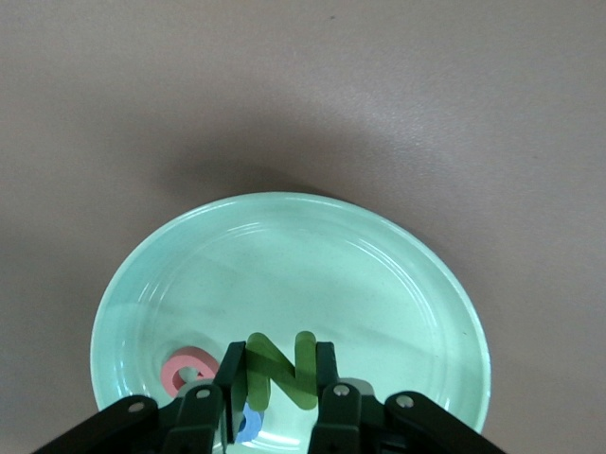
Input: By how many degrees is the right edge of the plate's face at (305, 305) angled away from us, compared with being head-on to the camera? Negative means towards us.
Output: -5
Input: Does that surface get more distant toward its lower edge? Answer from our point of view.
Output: Yes.
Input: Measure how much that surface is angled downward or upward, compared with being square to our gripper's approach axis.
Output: 8 degrees down.
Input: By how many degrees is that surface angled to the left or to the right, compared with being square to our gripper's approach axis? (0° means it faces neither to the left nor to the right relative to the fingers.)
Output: 5 degrees left.
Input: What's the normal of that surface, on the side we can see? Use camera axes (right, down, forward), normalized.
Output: x=-0.08, y=0.25, z=-0.97
